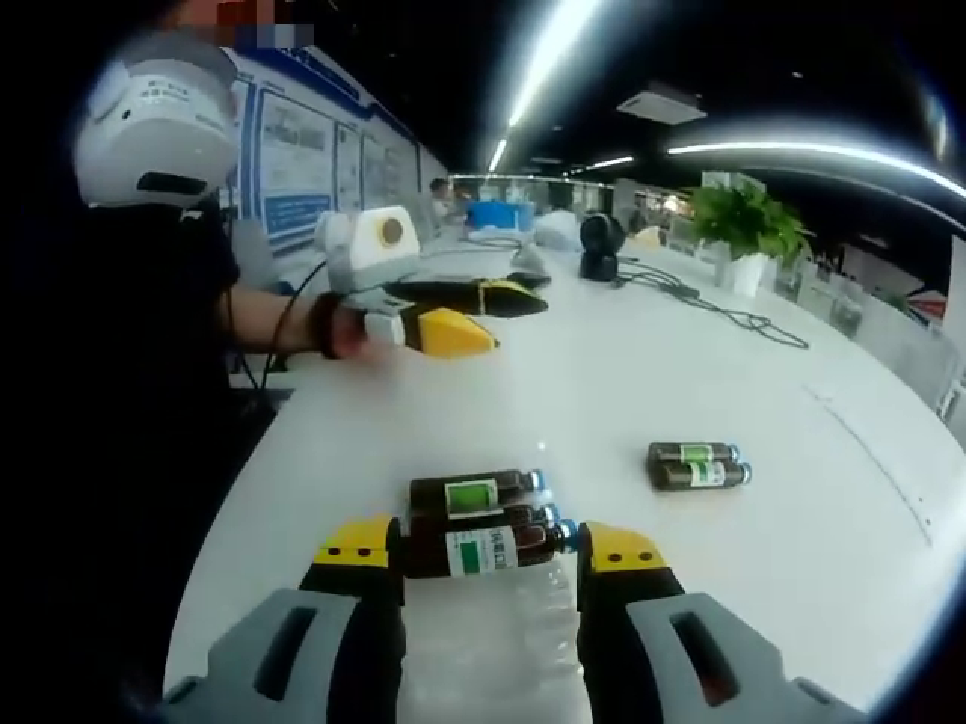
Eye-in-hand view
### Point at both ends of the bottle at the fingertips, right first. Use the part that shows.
<577, 534> and <401, 559>

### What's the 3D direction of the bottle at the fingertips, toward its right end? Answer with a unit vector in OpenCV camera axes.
x=0.99, y=-0.11, z=0.08

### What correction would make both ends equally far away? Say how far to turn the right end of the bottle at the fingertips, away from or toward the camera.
turn it toward the camera by 1 degree

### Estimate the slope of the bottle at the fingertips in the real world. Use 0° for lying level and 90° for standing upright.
3 degrees

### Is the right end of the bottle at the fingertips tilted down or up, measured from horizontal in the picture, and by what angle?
up by 8 degrees

